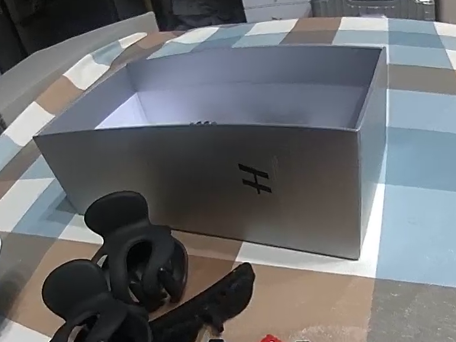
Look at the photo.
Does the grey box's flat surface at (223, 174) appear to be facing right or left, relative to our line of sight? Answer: Left.
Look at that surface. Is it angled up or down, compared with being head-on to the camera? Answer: Down.
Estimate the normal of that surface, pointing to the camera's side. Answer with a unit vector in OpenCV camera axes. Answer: [-0.42, 0.59, -0.69]
